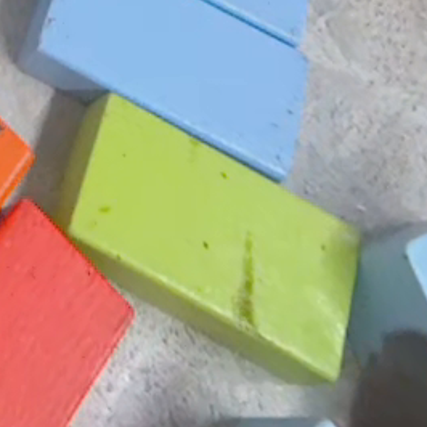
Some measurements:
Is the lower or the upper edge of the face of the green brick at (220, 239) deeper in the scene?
upper
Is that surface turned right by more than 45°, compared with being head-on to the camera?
no
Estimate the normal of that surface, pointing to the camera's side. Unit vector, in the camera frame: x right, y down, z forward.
(0.46, -0.14, -0.88)
